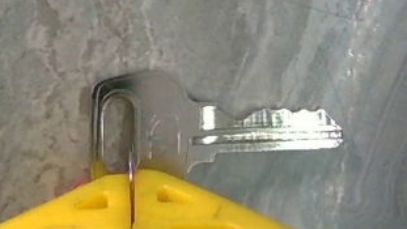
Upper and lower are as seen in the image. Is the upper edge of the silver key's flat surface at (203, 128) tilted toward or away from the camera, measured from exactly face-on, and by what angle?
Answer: toward the camera by 13°
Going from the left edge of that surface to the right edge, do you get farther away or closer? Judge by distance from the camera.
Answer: farther away
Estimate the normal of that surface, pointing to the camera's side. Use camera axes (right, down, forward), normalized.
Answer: (0.24, 0.18, -0.95)
